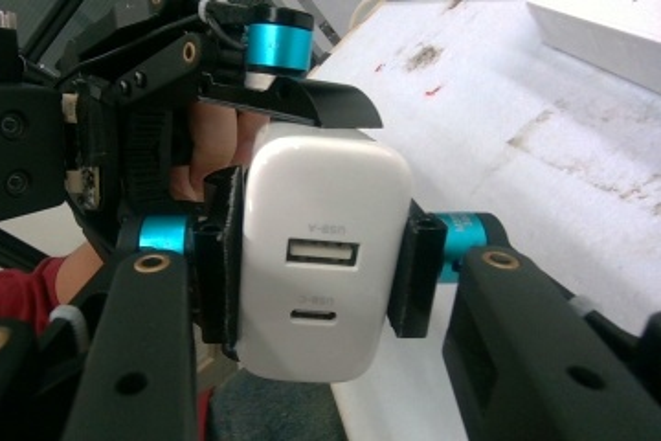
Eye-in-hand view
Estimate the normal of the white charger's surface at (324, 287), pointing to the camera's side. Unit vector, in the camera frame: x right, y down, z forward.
(0.18, 0.34, -0.92)
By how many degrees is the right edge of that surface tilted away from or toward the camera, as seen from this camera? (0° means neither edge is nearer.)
Away from the camera by 11 degrees.
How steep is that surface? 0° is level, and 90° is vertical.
79 degrees.
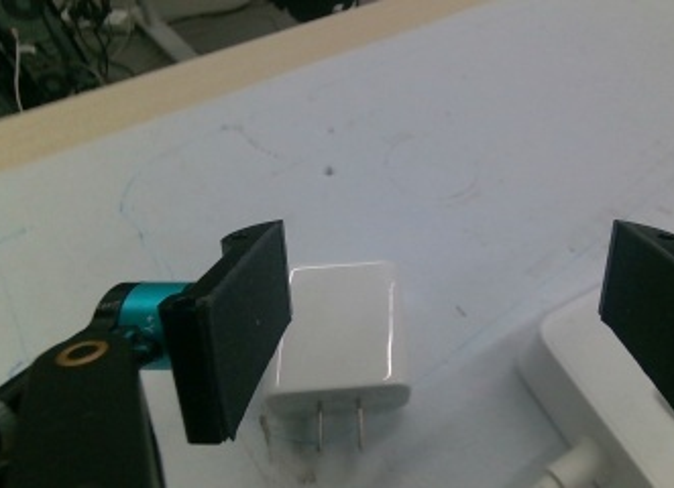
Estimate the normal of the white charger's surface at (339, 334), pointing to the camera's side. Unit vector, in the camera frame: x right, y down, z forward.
(-0.04, -0.61, -0.80)
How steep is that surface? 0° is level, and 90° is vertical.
2 degrees.
